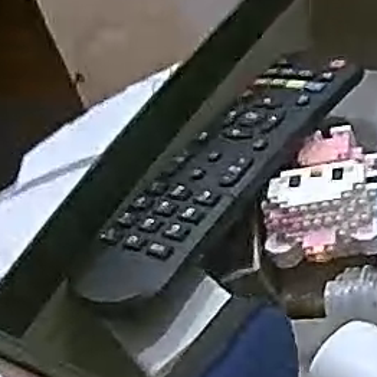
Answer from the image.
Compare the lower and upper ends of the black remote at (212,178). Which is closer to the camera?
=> Lower
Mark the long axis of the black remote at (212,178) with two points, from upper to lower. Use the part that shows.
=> (341,50) and (90,309)
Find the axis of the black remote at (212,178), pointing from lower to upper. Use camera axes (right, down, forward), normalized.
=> (0.63, -0.61, 0.49)
